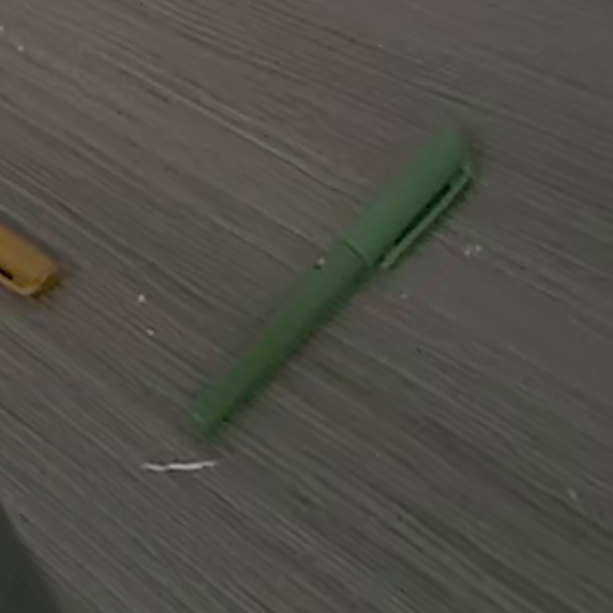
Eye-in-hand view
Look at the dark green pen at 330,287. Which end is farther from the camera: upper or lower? The upper end
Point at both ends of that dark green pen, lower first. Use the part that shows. 193,428 and 470,143
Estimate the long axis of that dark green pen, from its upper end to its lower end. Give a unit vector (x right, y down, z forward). x=-0.68, y=0.68, z=-0.27
